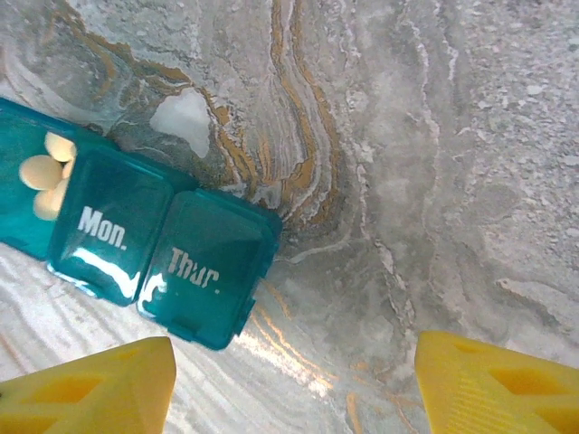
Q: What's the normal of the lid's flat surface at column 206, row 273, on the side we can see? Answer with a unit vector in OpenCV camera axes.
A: [-0.09, 0.15, -0.99]
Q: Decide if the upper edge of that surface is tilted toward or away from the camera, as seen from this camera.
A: toward the camera
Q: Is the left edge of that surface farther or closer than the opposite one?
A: farther
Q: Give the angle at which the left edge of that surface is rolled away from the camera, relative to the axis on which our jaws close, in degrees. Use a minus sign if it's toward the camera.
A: 5
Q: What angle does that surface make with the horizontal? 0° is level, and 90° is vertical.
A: 3 degrees
